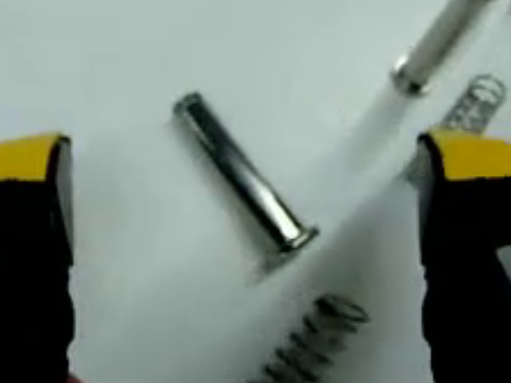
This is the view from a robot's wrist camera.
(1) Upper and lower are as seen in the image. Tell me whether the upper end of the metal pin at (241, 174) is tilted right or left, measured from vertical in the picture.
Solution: Left
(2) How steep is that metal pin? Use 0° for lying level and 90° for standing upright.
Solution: 1 deg
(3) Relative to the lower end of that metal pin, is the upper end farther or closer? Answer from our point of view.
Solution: Farther
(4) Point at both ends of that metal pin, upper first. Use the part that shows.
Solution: (183, 97) and (301, 249)
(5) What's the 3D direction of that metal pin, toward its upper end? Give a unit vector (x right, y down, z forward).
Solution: x=-0.59, y=-0.80, z=0.13
